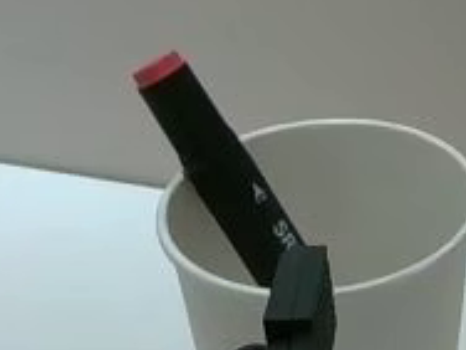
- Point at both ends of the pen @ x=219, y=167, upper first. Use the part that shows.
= x=152, y=61 and x=287, y=273
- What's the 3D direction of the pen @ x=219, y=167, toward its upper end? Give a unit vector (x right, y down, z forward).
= (-0.52, -0.82, -0.22)
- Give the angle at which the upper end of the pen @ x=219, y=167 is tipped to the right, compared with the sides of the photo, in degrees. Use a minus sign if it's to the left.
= -32
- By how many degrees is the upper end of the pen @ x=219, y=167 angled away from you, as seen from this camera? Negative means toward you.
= -12
